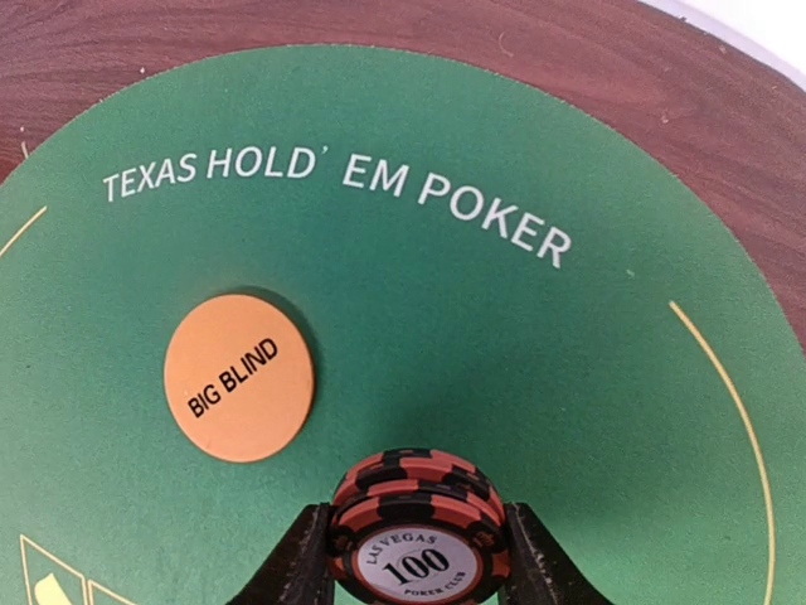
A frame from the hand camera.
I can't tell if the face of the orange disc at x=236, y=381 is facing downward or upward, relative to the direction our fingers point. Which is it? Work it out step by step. Normal (right, down, forward): [-0.05, -0.11, -0.99]
Fingers: [0.02, -0.41, 0.91]
Result: Upward
